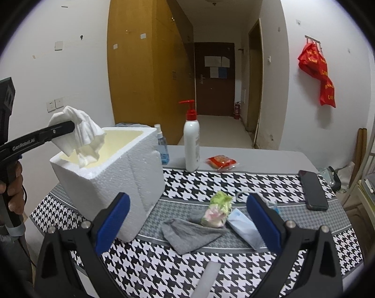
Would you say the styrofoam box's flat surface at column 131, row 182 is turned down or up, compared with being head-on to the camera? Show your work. Normal (right, down, forward): (0.96, 0.09, -0.28)
Result: Down
